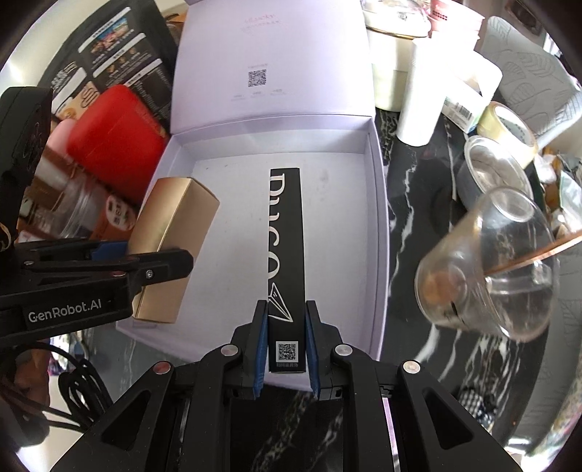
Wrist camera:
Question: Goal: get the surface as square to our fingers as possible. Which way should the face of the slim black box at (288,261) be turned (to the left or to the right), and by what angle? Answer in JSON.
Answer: {"turn": "right", "degrees": 6}

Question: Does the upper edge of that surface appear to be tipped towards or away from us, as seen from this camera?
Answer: away

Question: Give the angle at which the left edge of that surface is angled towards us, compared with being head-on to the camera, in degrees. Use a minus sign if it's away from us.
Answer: -4

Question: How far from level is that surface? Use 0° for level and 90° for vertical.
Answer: 6°

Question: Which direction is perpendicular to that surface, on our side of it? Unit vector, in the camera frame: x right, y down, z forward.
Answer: (-0.06, -0.37, -0.93)

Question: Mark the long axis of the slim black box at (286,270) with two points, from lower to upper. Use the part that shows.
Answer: (288,372) and (283,168)

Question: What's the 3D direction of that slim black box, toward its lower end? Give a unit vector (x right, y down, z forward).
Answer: (0.03, 0.92, -0.38)

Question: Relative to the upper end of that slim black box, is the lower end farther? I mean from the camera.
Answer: no

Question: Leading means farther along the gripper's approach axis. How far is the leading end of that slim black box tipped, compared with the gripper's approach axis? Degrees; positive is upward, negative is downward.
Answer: 56

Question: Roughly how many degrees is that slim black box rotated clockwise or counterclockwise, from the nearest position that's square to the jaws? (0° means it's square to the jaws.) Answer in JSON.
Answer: {"direction": "CCW", "degrees": 2}

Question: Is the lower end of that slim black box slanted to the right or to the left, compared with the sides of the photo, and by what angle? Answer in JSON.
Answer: {"direction": "right", "degrees": 1}

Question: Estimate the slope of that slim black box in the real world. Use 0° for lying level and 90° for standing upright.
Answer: 3°

